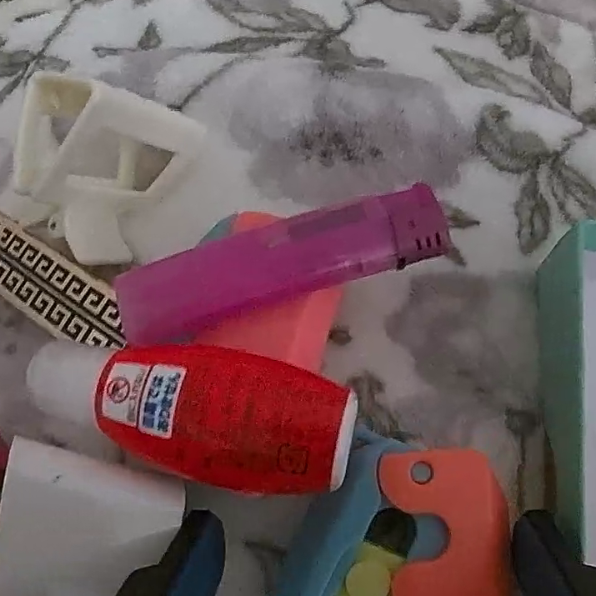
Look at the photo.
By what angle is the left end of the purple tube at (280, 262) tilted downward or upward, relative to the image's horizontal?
Downward by 18 degrees.
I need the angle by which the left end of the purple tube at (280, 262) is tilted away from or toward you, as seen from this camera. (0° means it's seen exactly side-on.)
Toward me by 4 degrees.
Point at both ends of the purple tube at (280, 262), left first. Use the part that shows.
(119, 320) and (444, 214)
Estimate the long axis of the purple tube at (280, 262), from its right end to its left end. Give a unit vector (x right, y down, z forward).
[-0.95, 0.31, -0.07]
